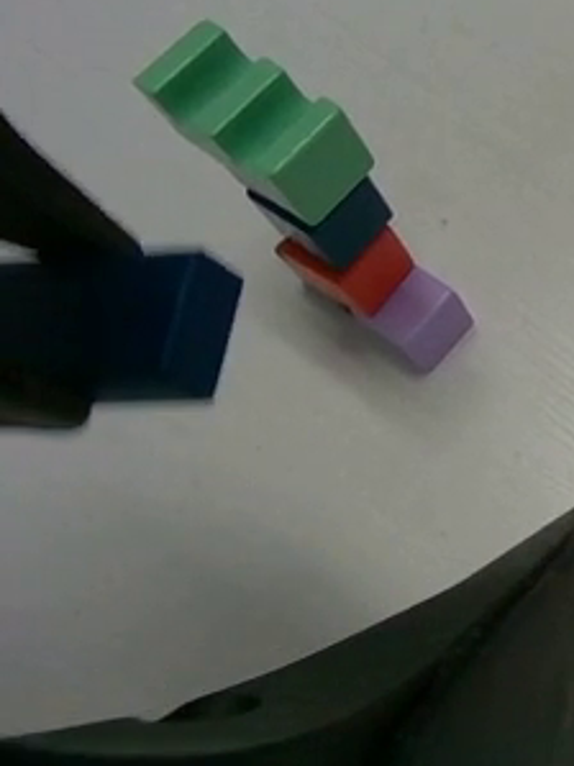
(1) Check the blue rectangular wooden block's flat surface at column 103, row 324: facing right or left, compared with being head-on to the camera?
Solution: Left
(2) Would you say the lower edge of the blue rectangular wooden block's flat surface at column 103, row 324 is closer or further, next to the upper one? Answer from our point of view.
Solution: Closer
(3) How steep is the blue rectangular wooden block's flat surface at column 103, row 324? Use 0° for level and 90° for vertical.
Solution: 16°
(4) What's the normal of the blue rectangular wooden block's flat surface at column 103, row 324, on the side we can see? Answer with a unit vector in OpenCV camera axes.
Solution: [-0.62, -0.33, -0.71]
